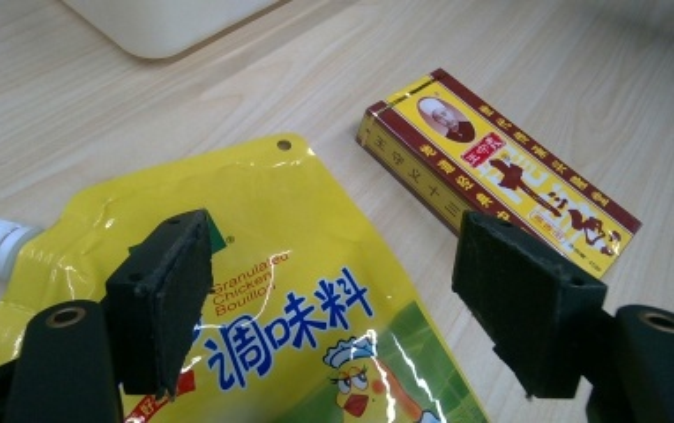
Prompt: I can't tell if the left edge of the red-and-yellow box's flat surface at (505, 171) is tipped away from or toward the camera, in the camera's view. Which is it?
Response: Toward the camera.

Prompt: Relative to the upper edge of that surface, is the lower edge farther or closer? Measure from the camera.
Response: Closer.

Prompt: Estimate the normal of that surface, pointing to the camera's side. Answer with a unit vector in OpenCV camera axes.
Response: [0.20, -0.51, -0.84]

